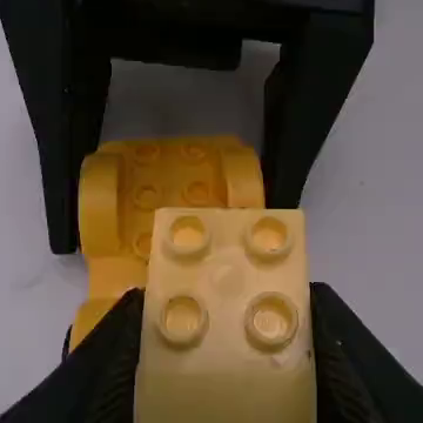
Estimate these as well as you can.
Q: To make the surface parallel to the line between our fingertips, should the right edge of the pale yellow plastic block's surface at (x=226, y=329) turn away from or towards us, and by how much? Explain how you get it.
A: Normal (right, down, forward): [-0.07, -0.35, -0.94]
Line between the fingertips: [1.00, 0.00, -0.04]
Result: turn it away from us by 2°
